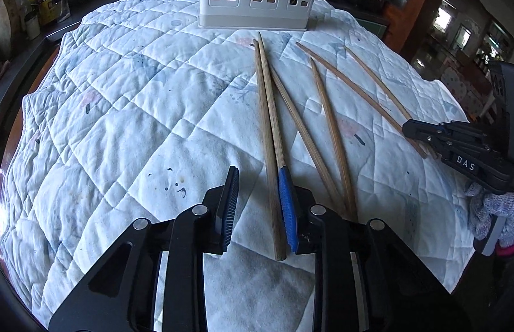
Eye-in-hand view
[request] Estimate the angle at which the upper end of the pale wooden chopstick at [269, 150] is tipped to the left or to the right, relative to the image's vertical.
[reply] 7 degrees to the left
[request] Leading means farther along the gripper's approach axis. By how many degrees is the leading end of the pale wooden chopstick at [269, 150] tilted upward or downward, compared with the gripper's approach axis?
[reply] 36 degrees upward
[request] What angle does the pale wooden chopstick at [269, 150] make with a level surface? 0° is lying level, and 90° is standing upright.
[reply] 1 degree
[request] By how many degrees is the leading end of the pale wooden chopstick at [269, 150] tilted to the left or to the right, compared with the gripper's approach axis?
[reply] 5 degrees to the left
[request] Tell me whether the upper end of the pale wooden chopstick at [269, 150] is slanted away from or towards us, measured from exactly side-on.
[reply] away from us
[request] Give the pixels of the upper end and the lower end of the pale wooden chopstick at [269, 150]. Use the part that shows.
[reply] [255, 39] and [280, 260]
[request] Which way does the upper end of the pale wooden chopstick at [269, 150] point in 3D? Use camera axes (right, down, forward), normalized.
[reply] [-0.07, -0.90, 0.44]
